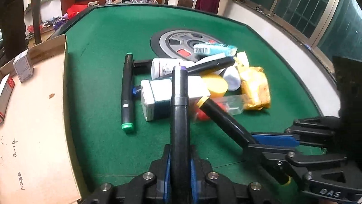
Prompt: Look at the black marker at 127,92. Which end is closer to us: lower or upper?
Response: lower

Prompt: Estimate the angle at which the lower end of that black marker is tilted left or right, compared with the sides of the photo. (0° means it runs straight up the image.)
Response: 1° left

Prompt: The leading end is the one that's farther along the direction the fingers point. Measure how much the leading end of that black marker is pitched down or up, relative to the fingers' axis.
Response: 43° up

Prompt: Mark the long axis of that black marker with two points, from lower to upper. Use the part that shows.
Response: 128,132 and 129,52

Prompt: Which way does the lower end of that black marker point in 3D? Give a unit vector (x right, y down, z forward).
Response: x=0.23, y=0.79, z=-0.57

